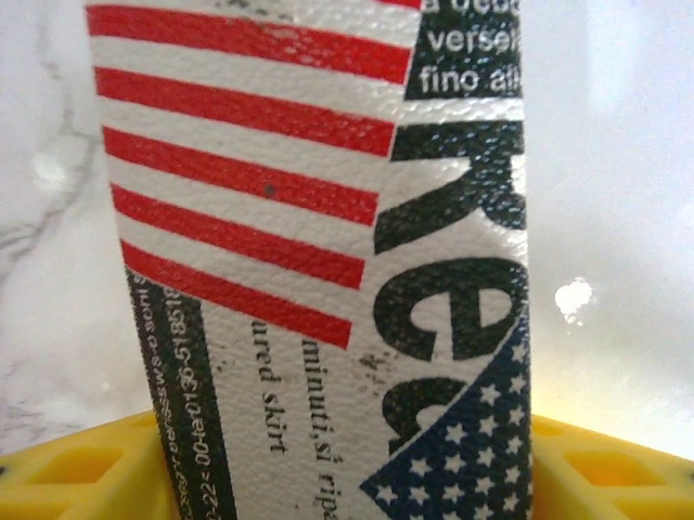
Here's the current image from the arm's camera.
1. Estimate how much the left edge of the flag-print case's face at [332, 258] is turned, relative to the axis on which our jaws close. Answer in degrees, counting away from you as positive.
6
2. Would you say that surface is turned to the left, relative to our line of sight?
Yes
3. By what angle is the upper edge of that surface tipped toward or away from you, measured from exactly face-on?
11 deg toward
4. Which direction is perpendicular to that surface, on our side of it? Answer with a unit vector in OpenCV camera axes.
[-0.11, 0.19, -0.98]
